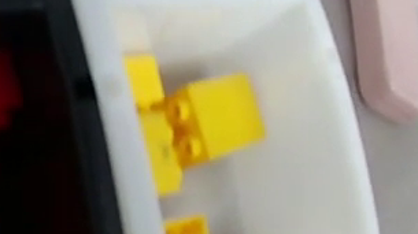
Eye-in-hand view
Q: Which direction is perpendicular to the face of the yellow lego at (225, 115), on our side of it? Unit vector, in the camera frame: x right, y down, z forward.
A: [0.63, -0.25, -0.74]
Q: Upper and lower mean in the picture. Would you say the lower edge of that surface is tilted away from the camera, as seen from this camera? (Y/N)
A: N
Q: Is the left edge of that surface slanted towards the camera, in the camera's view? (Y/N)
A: Y
